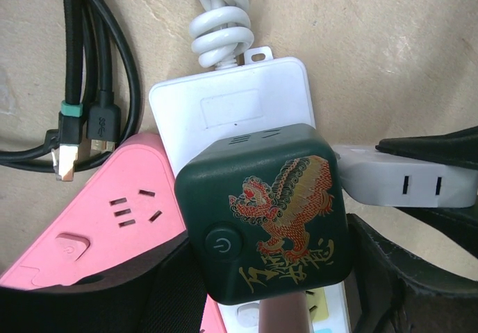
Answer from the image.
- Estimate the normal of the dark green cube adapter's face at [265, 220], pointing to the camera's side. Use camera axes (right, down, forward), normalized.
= (-0.14, 0.27, -0.95)
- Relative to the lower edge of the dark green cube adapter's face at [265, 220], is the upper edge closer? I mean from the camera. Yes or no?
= Yes
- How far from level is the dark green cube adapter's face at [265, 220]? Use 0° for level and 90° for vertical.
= 3°
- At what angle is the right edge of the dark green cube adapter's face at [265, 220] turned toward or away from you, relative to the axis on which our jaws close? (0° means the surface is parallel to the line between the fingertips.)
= Away from me by 2°
